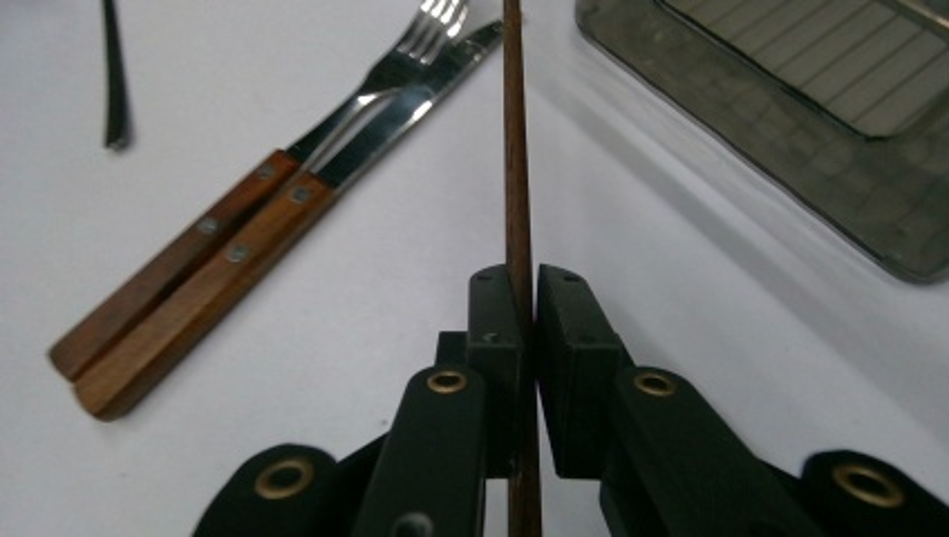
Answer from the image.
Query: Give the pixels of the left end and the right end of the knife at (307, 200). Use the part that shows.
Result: (83, 408) and (500, 23)
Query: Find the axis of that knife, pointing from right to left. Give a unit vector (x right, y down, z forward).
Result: [-0.63, 0.72, -0.30]
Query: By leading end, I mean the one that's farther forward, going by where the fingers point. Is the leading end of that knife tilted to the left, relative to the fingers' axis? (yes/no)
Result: no
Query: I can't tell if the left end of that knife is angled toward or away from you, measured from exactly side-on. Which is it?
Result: toward
